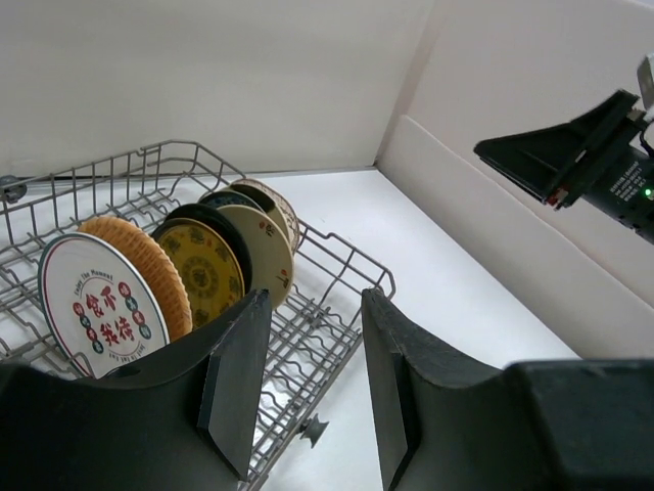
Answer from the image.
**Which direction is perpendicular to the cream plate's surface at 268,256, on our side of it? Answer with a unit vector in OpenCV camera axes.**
x=-0.34, y=0.25, z=-0.90

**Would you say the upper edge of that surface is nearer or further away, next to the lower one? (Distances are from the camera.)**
nearer

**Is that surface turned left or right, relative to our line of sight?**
left

